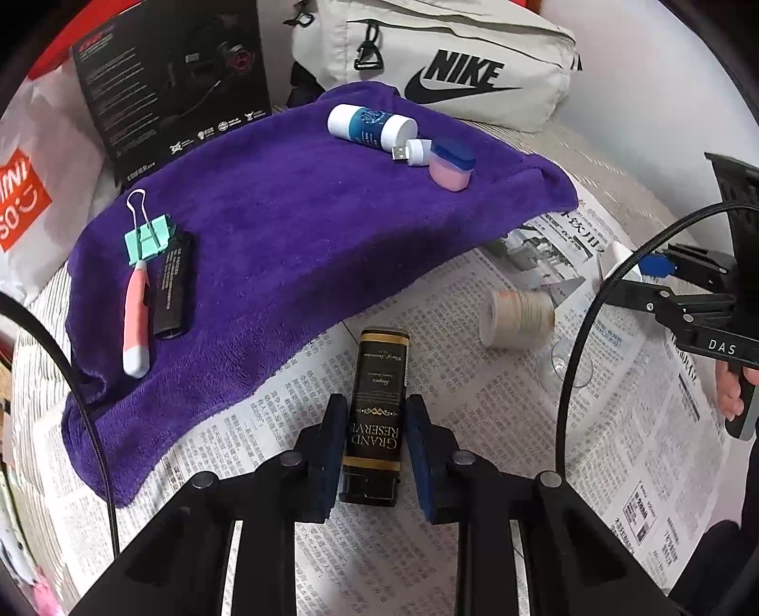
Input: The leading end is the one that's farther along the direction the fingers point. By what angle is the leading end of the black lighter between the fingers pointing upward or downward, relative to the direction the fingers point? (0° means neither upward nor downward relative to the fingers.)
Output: Upward by 48°.
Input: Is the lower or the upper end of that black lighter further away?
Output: The upper end.
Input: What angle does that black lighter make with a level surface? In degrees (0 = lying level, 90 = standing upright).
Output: 2°.
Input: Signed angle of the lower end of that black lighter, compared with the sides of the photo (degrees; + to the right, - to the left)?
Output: -6
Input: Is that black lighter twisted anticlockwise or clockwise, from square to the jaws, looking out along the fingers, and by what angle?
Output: Clockwise by 7°.
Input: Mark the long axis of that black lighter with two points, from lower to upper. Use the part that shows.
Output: [367, 504] and [385, 328]
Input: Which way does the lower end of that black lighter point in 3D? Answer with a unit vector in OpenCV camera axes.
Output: [-0.09, 0.86, -0.51]
